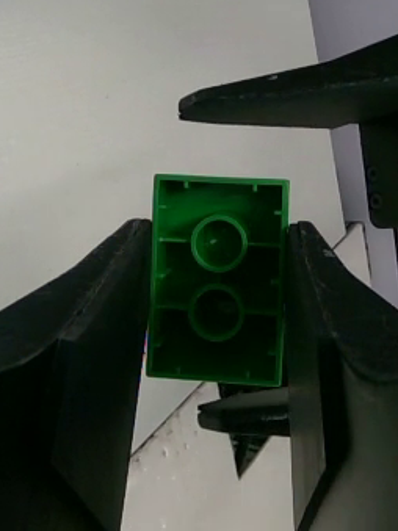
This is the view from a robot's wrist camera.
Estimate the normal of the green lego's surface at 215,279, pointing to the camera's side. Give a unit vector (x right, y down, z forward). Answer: [-0.16, -0.01, -0.99]
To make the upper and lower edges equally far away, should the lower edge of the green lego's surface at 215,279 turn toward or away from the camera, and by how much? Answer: Turn it toward the camera by 1 degree
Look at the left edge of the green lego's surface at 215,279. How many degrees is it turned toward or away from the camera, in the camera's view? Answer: Away by 8 degrees
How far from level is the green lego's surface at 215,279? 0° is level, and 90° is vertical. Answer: 63 degrees
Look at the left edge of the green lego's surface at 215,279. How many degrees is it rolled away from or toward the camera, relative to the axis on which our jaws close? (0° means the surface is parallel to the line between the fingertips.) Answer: Away by 6 degrees
